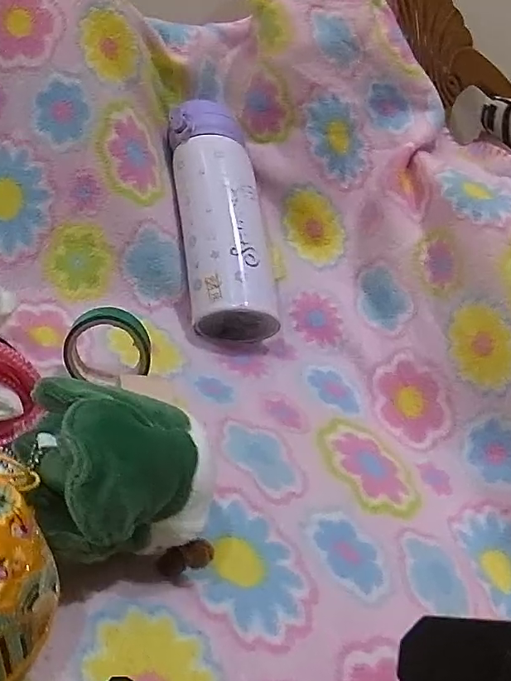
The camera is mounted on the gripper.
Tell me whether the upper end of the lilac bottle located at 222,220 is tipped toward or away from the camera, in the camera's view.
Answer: Away.
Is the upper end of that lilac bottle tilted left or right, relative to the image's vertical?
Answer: Left.
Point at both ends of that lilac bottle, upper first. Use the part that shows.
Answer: 195,99 and 239,343
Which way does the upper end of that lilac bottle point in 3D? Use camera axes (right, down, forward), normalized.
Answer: [-0.06, -0.93, 0.36]
